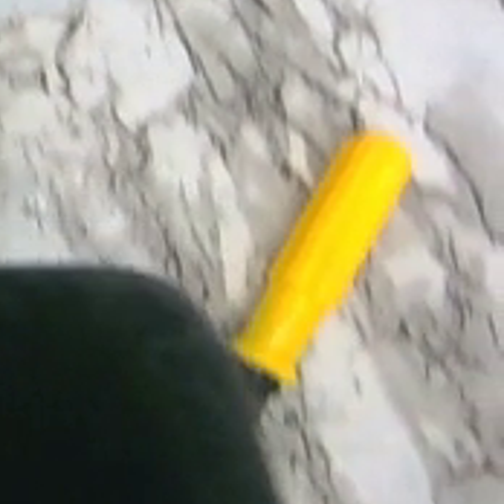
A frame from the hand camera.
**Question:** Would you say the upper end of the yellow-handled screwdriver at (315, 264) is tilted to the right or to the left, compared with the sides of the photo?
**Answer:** right

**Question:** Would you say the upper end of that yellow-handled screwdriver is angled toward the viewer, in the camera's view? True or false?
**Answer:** false

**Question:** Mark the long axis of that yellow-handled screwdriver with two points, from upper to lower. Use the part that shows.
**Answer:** (387, 135) and (243, 393)

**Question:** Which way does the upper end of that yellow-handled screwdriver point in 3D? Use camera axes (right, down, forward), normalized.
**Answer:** (0.48, -0.85, 0.21)

